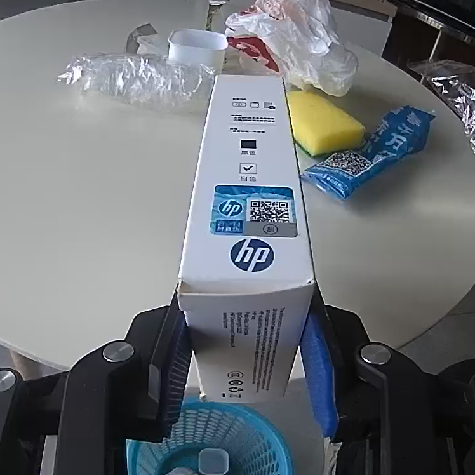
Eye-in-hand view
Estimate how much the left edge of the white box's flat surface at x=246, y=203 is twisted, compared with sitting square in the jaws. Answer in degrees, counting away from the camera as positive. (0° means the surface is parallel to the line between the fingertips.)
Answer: -1
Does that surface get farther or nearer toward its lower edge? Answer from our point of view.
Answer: nearer
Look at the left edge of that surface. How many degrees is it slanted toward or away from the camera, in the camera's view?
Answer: 2 degrees toward the camera
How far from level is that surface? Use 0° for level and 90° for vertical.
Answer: 9 degrees
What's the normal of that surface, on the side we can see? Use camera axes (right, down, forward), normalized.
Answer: (0.01, -0.67, -0.74)
